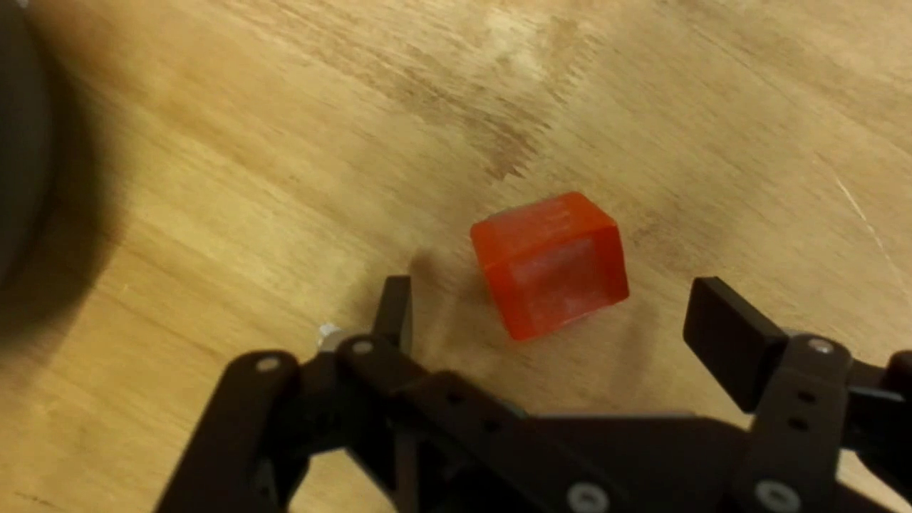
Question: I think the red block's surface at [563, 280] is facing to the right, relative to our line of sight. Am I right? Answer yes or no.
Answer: Yes

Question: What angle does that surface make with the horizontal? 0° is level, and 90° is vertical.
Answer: 18 degrees

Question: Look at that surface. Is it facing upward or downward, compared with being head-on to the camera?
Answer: Down

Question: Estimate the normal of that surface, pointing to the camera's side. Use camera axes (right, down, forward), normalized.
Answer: x=0.14, y=0.32, z=-0.94

